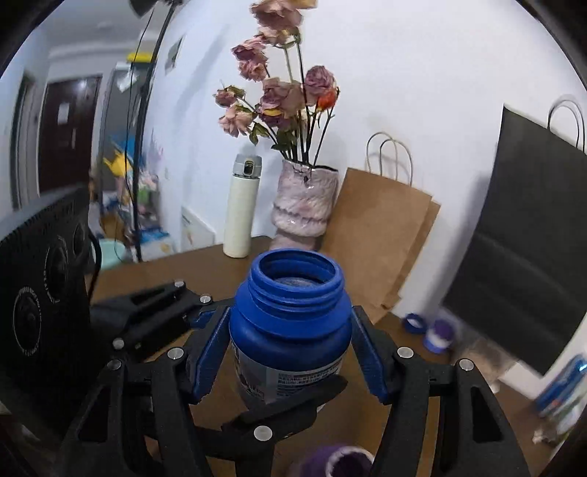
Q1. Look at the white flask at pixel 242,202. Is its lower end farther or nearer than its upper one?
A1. farther

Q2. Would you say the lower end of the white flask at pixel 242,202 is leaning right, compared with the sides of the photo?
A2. no

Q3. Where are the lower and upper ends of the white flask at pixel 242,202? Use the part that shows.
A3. 234,258 and 252,146

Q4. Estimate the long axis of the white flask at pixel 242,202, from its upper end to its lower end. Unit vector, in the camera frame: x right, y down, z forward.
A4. x=-0.23, y=0.88, z=0.41

